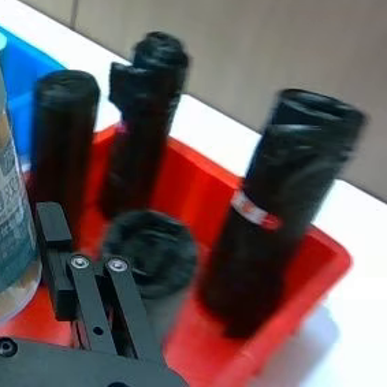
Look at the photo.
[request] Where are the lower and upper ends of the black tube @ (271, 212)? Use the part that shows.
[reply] (219, 330) and (322, 95)
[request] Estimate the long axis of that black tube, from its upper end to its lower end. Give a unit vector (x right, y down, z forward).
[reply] [-0.29, 0.79, 0.54]
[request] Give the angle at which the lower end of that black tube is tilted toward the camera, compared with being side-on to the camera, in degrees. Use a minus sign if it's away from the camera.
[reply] -33
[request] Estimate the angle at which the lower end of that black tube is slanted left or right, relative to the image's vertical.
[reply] left by 24 degrees
